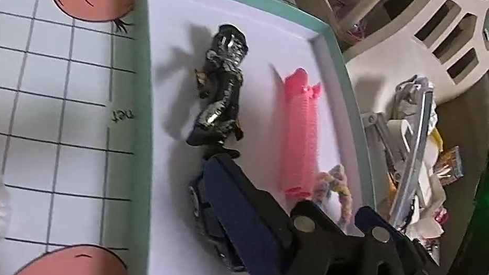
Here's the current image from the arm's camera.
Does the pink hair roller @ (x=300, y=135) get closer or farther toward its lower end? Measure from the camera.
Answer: Closer.
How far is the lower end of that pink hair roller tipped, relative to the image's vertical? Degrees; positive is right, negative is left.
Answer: -3
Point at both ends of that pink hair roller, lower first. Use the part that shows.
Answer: (x=293, y=201) and (x=301, y=68)
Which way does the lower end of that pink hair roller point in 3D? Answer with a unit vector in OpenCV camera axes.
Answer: [-0.13, 0.87, -0.48]
